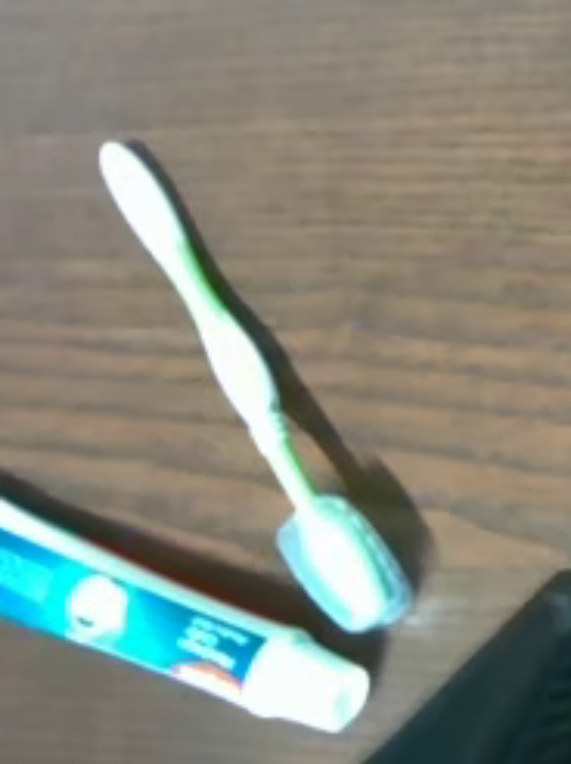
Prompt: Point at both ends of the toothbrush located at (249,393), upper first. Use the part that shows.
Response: (117,140) and (377,631)

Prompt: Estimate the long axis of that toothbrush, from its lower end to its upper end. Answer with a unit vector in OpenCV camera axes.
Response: x=-0.38, y=-0.72, z=0.59

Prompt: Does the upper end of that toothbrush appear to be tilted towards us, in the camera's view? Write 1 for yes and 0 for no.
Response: 0

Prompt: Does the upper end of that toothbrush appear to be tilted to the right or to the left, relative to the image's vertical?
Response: left

